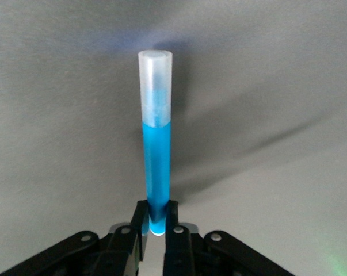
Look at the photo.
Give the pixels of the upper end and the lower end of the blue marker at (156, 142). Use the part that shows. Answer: (154, 50) and (158, 234)
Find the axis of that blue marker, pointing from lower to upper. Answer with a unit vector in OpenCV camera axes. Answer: (0.02, -0.84, -0.55)
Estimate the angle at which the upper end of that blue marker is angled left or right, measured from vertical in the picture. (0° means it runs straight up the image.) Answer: left by 1°
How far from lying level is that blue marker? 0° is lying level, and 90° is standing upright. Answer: 3°
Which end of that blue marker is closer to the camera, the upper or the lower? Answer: the upper end
